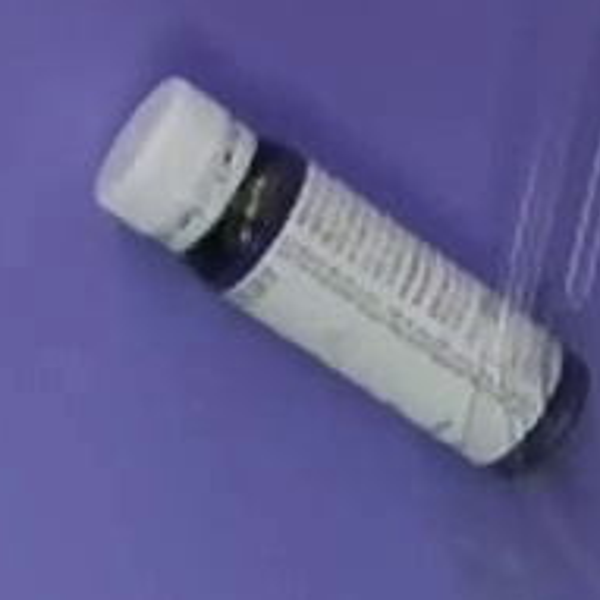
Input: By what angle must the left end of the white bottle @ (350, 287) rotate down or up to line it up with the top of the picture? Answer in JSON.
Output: {"turn": "down", "degrees": 35}
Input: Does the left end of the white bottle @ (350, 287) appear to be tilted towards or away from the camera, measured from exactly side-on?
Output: Towards
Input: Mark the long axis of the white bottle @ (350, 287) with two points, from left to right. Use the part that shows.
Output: (121, 129) and (566, 437)
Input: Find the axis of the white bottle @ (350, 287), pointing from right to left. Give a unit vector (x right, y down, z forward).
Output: x=-0.81, y=-0.54, z=-0.25
